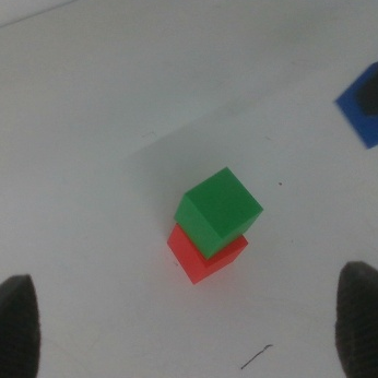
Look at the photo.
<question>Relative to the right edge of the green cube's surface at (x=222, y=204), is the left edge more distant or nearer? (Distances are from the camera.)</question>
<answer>nearer</answer>
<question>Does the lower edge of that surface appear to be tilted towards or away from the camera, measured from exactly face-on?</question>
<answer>towards the camera</answer>
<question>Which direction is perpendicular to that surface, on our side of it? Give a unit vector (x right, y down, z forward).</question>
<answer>[0.16, -0.48, -0.87]</answer>
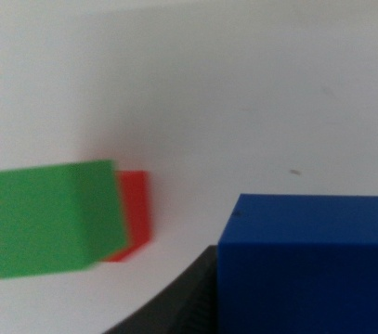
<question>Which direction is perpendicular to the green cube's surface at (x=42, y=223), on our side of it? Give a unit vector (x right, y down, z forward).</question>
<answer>[-0.25, 0.05, -0.97]</answer>
